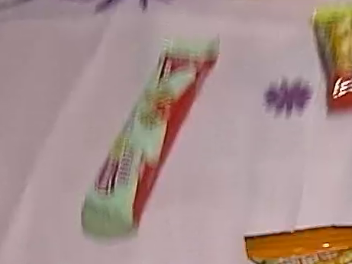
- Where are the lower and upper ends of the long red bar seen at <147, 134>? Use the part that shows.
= <102, 241> and <201, 31>
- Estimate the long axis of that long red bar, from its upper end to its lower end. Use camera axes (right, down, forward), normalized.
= x=-0.33, y=0.74, z=-0.58
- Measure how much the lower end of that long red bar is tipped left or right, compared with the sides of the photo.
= left by 25 degrees
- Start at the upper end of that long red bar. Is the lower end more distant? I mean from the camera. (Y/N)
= N
